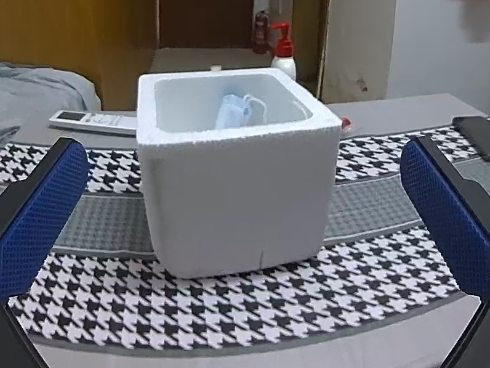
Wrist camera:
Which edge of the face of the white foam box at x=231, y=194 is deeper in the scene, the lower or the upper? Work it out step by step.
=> Normal (right, down, forward): (0.26, 0.54, -0.80)
Result: Lower.
